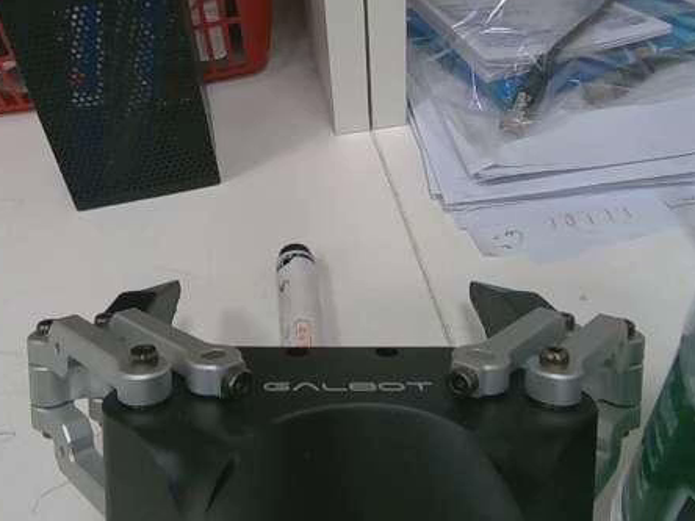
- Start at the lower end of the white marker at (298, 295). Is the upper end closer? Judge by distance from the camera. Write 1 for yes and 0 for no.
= 0
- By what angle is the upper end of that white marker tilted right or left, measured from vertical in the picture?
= 4 deg left.
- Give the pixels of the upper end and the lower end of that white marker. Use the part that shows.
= (294, 244) and (302, 348)
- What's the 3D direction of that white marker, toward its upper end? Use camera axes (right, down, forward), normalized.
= [-0.12, -0.72, 0.69]
